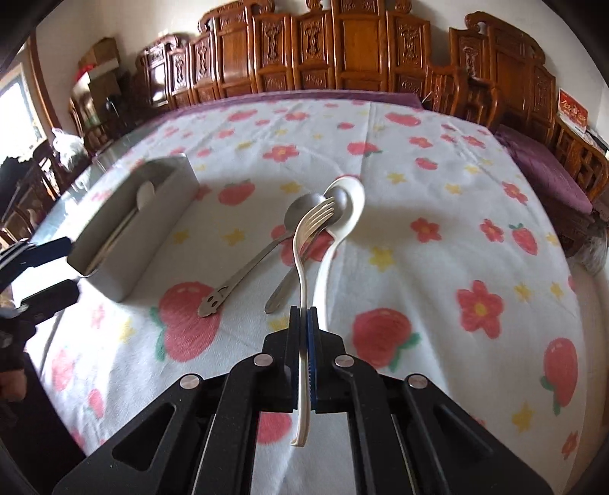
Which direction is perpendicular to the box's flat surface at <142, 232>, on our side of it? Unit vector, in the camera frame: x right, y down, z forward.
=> x=0.96, y=0.16, z=-0.23
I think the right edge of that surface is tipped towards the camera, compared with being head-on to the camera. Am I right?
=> No
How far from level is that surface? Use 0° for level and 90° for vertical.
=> 89°
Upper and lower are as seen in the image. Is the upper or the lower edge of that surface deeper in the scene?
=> Lower
